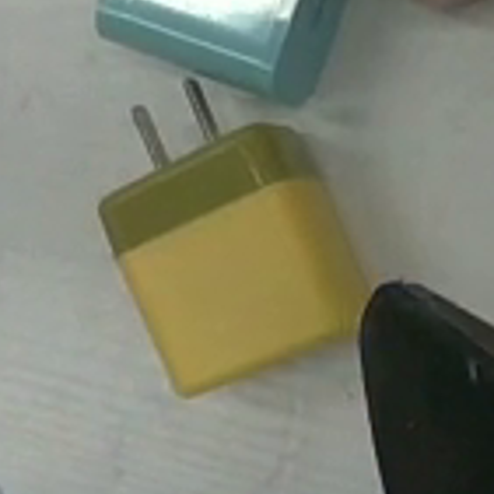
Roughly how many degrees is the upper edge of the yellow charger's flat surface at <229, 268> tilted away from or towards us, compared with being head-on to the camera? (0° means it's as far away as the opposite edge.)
4 degrees towards
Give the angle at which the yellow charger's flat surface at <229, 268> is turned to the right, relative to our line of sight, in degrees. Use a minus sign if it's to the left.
-20
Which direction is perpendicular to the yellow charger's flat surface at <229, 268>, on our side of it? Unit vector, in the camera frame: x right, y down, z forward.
[-0.32, 0.05, -0.94]
